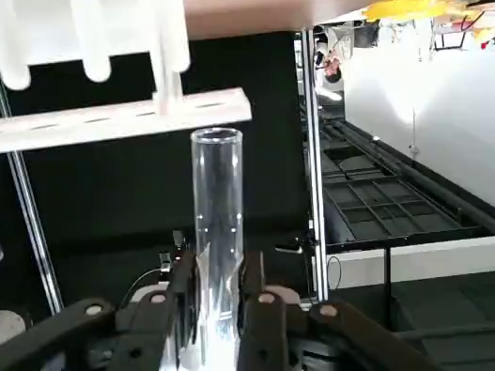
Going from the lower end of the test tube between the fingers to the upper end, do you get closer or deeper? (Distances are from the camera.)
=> closer
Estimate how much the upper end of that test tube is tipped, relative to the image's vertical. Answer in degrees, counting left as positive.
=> 0
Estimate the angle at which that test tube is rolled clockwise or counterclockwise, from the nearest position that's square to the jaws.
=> clockwise by 1 deg
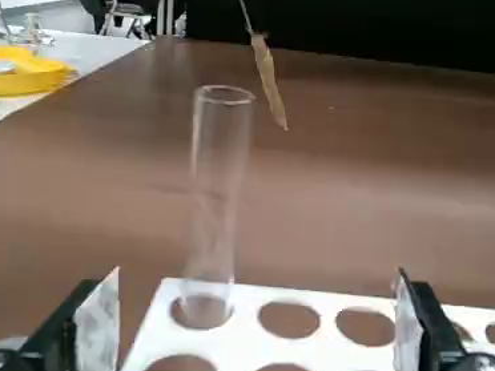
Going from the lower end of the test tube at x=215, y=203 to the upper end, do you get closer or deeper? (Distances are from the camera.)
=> closer
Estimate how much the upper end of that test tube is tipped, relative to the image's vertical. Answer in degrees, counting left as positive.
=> -4
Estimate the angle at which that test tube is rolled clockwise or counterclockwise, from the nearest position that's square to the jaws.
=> clockwise by 7 deg
